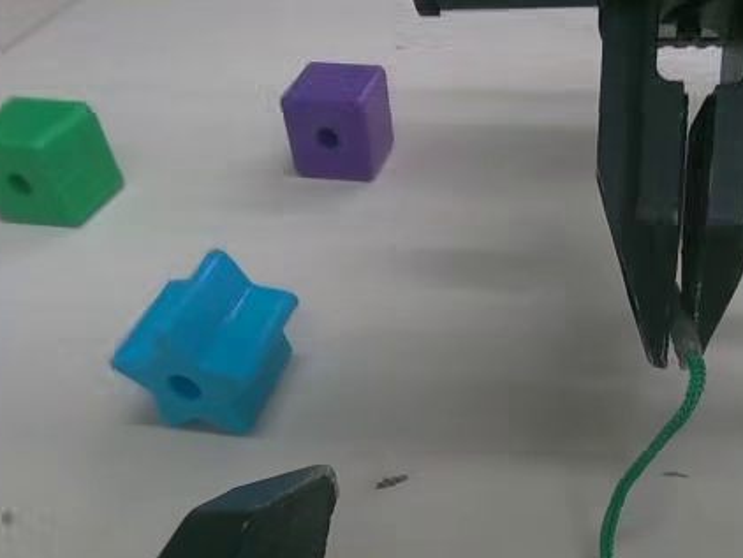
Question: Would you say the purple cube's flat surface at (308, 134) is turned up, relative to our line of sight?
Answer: nope

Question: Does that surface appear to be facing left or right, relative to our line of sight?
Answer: left

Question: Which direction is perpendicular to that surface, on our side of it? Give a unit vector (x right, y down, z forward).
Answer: [-0.23, 0.63, -0.74]

